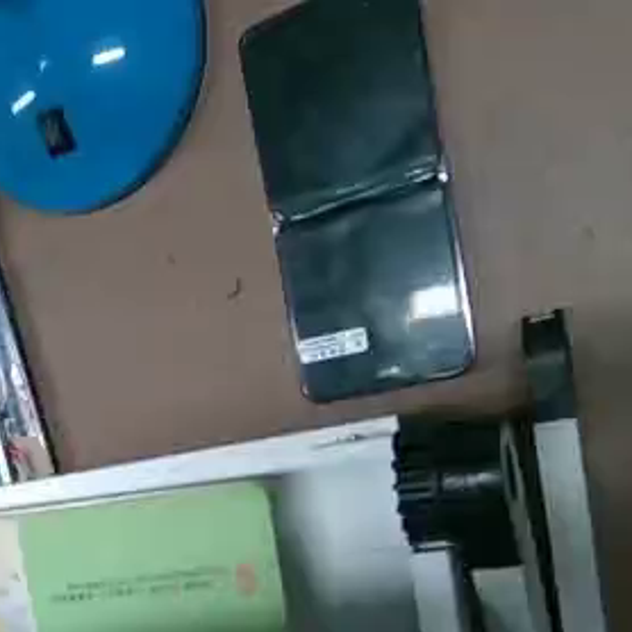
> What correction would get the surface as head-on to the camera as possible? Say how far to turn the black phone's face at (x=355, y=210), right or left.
turn it 14° right
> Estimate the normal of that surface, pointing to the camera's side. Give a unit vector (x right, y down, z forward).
(-0.27, 0.01, -0.96)
